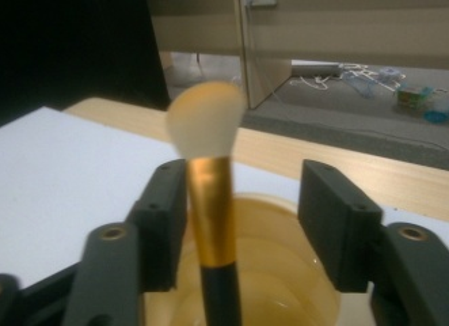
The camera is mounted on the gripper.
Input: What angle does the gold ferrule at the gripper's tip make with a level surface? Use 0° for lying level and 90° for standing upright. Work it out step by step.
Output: Ends: upper (x=207, y=158); lower (x=217, y=266)
Axis, lower to upper (right, down, forward): (-0.09, -0.99, -0.07)
Up: (-0.08, -0.81, -0.58)
Result: 59°
